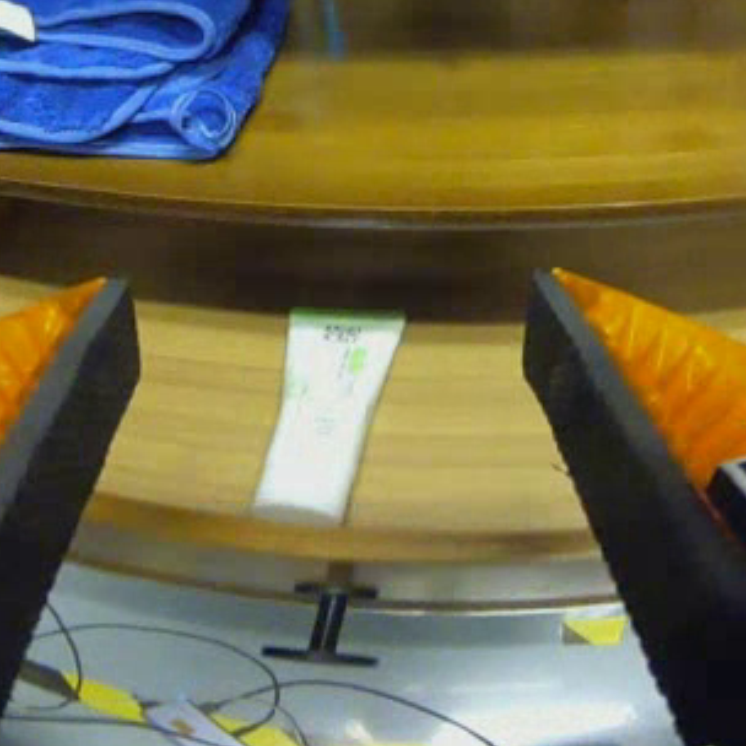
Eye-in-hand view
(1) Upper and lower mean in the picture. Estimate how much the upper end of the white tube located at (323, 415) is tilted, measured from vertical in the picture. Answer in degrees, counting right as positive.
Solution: 14
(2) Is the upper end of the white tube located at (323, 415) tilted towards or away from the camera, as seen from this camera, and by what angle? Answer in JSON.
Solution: {"direction": "away", "degrees": 23}
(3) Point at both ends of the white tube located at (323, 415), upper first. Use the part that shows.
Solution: (350, 306) and (295, 522)
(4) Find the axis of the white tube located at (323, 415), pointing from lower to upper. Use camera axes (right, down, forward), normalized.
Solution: x=0.14, y=-0.88, z=0.45
